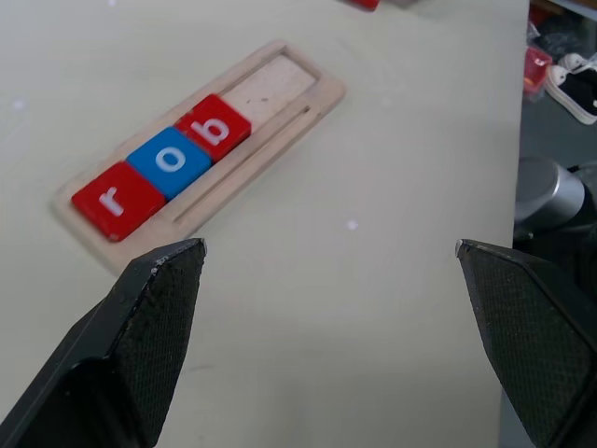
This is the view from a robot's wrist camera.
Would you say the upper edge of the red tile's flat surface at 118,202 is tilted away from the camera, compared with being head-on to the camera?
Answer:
yes
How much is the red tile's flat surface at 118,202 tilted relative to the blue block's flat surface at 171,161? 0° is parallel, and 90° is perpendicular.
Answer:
3°
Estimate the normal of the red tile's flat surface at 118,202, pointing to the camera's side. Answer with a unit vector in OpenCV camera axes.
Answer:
x=0.18, y=-0.34, z=-0.92
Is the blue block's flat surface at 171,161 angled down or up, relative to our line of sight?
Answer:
up
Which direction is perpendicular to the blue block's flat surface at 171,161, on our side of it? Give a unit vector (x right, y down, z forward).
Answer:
x=0.23, y=-0.34, z=-0.91
